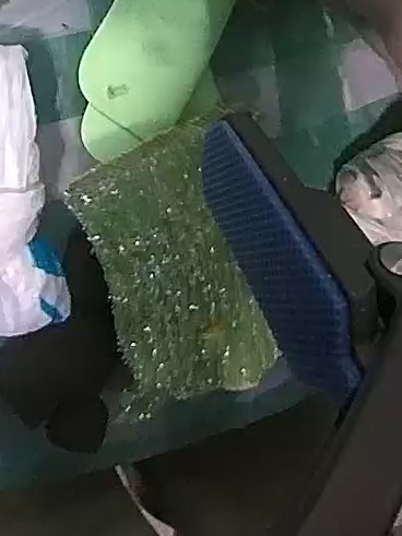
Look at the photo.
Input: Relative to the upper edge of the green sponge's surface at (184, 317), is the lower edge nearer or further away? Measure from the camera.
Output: Further away
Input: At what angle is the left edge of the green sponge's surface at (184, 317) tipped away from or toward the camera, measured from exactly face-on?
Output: 42 degrees toward
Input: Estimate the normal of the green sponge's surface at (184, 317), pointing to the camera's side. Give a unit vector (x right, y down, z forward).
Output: [0.65, 0.24, -0.72]
